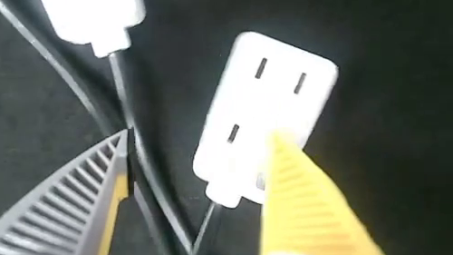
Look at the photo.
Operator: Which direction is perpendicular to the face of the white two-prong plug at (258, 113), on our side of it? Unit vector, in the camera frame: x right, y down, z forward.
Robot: x=-0.08, y=0.19, z=-0.98
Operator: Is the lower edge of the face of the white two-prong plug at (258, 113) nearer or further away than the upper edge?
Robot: Further away
